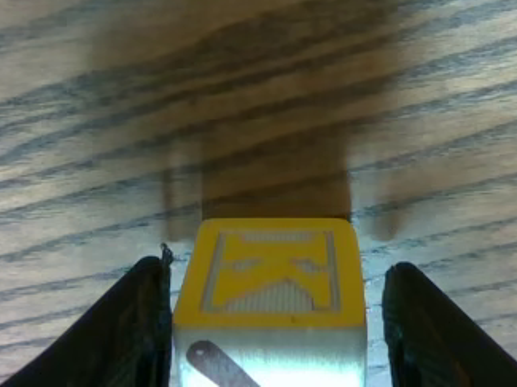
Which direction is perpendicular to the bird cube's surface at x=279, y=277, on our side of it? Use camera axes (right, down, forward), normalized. x=-0.03, y=-0.81, z=-0.58
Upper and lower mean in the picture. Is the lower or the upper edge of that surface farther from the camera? Upper
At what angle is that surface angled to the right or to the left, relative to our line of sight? 1° left
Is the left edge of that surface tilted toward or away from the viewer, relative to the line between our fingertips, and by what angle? 0°
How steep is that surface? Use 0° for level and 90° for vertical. 84°
